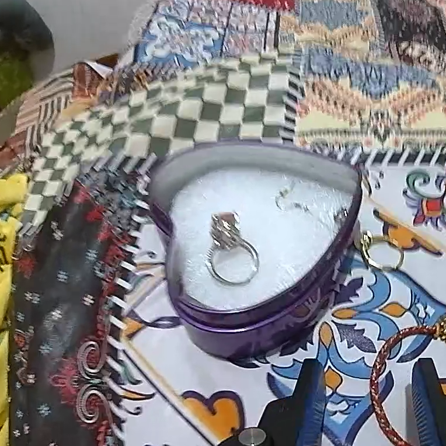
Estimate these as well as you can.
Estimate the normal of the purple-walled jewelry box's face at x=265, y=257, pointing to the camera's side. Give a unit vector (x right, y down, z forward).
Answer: [-0.09, -0.72, -0.69]
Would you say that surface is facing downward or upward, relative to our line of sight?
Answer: up
